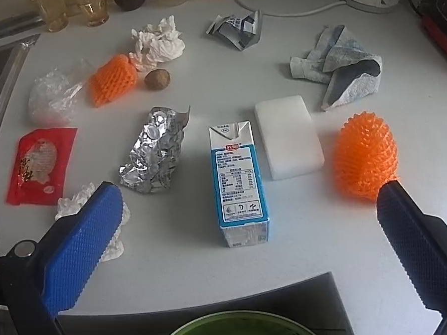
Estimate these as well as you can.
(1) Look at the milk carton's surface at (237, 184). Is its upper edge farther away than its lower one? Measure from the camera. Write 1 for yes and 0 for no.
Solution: 1
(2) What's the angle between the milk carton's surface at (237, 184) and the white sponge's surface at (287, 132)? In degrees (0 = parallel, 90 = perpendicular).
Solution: 2°
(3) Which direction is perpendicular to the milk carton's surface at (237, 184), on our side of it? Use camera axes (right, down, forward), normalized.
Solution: [-0.10, -0.50, -0.86]
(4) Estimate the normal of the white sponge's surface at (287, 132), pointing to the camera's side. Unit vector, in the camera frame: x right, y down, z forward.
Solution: [-0.07, -0.49, -0.87]
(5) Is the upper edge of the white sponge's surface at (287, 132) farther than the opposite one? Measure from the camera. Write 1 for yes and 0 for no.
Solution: 1
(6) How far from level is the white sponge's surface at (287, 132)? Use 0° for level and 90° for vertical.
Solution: 0°
